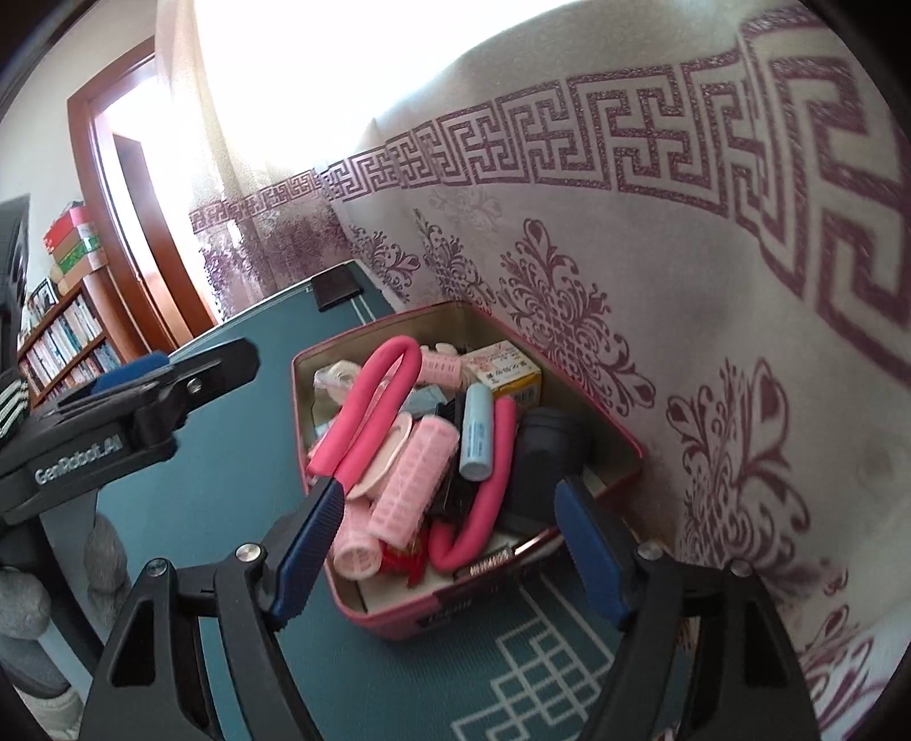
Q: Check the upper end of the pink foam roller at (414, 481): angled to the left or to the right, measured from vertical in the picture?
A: To the right.
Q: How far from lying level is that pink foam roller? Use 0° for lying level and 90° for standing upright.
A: 13 degrees.
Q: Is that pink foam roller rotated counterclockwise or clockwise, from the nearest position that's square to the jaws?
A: Clockwise.
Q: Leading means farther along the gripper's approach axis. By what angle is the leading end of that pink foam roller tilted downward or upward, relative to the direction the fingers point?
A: Upward by 47 degrees.
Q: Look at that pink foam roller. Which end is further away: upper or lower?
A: The upper end.
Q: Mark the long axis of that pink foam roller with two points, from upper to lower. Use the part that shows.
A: (440, 417) and (387, 544)
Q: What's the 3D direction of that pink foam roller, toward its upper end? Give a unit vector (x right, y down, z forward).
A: [0.34, -0.80, 0.49]
